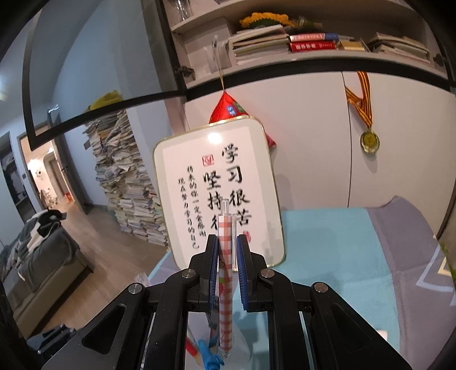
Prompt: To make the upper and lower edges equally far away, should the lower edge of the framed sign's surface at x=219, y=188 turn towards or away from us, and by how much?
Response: Turn it 2 deg towards us

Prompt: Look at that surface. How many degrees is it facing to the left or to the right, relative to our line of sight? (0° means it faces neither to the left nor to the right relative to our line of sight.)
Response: 13 deg left

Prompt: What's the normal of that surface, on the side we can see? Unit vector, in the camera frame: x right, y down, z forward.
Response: x=-0.18, y=0.01, z=-0.98

